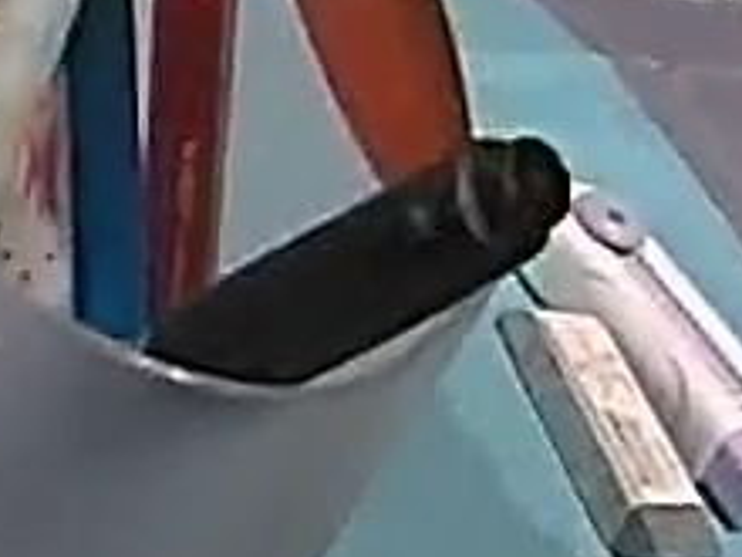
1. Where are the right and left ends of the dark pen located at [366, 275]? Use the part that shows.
[569, 176] and [160, 371]
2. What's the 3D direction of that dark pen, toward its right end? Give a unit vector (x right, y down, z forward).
x=0.74, y=-0.33, z=-0.59
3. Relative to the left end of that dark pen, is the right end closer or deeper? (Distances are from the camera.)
Closer.
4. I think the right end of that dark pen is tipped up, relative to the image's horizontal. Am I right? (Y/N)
Y
